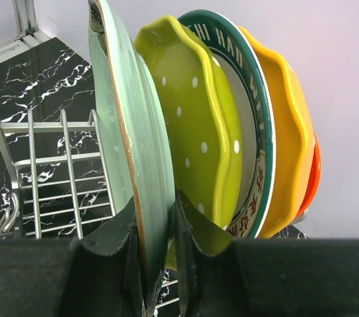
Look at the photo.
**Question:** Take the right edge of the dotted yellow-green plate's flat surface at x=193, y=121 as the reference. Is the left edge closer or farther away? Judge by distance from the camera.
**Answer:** farther away

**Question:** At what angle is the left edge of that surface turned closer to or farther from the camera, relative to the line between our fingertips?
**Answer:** farther from the camera by 65 degrees

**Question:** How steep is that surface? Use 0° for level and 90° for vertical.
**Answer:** 88 degrees

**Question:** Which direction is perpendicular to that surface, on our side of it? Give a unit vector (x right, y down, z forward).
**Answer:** x=-0.88, y=0.04, z=-0.47

